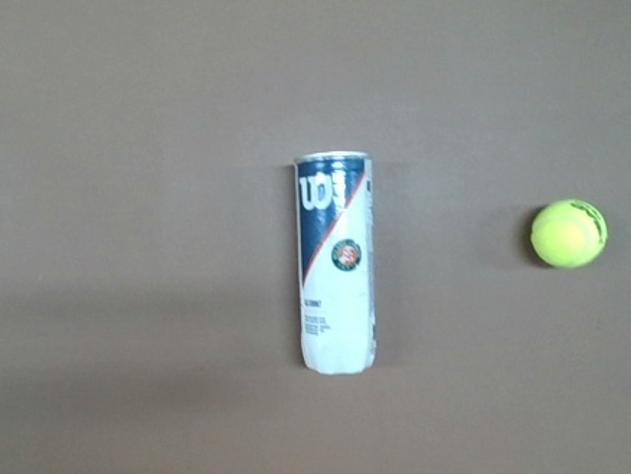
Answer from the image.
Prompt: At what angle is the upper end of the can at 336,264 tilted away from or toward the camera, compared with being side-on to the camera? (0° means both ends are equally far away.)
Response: 5 degrees toward

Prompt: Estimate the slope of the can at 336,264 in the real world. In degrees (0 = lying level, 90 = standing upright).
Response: 1 degree

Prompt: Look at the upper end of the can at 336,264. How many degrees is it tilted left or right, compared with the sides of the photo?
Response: 1 degree right

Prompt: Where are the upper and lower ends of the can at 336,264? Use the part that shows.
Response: 338,151 and 334,374

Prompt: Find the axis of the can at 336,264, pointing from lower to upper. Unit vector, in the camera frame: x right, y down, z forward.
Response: x=0.01, y=-1.00, z=-0.04

